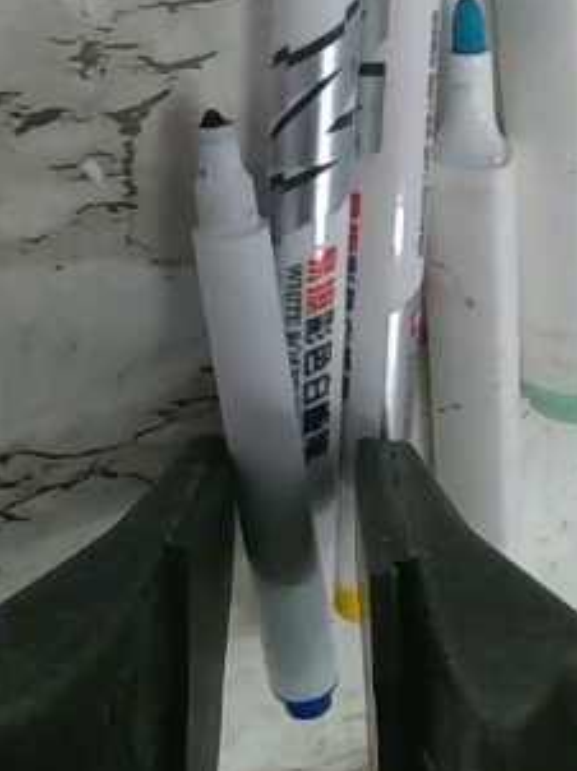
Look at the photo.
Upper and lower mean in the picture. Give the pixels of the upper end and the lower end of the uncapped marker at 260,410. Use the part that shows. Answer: 211,110 and 311,718
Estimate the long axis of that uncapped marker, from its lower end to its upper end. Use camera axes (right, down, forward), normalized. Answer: x=-0.13, y=-0.86, z=-0.50
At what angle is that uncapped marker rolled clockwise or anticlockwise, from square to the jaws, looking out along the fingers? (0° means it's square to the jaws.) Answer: 6 degrees anticlockwise
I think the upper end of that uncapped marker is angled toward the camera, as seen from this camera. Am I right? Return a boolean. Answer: True
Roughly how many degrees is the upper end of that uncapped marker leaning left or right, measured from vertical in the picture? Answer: 9 degrees left
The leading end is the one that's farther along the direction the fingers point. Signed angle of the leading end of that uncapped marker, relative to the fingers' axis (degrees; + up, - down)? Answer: 67
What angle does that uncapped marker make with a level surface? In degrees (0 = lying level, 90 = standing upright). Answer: 3 degrees
